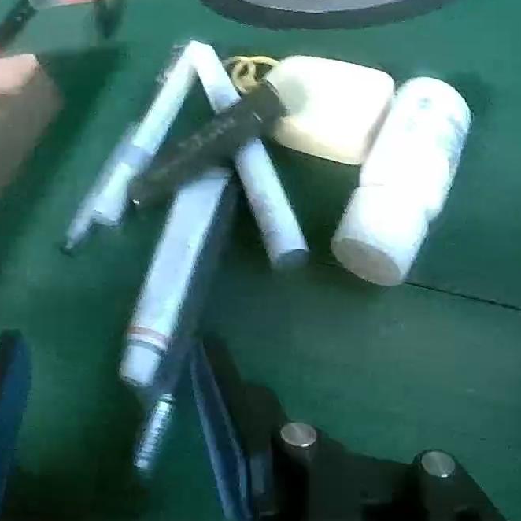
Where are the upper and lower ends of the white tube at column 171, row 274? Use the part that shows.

column 210, row 162 and column 129, row 384

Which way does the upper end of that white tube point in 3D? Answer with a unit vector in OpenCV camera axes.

[0.22, -0.85, 0.49]

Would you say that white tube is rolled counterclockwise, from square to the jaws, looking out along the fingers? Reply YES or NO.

NO

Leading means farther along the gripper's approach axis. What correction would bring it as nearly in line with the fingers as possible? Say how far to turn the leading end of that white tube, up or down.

turn it down by 45 deg

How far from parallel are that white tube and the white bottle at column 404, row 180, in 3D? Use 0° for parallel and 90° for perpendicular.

21 deg

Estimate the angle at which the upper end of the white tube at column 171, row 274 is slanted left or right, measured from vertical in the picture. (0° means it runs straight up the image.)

right by 20 deg

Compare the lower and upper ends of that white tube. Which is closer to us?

lower

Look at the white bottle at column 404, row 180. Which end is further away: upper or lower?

upper

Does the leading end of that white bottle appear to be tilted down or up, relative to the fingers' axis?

up

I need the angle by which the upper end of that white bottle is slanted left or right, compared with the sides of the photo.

right by 21 deg

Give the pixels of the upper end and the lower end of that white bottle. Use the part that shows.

column 439, row 80 and column 361, row 277

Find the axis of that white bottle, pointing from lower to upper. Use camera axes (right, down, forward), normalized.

[0.49, -0.84, 0.24]

